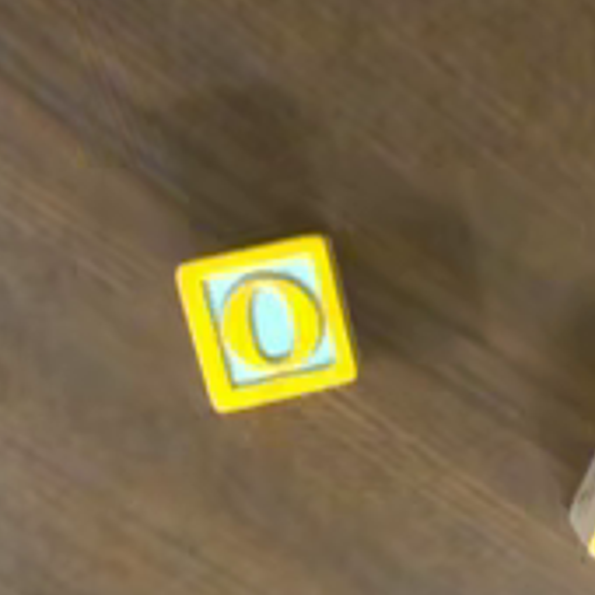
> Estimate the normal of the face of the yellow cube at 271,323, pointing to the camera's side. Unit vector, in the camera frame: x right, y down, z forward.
(-0.07, 0.07, -1.00)
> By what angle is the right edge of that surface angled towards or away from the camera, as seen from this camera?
5° towards the camera
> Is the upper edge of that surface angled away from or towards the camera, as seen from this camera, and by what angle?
5° towards the camera
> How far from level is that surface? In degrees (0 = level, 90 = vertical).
1°
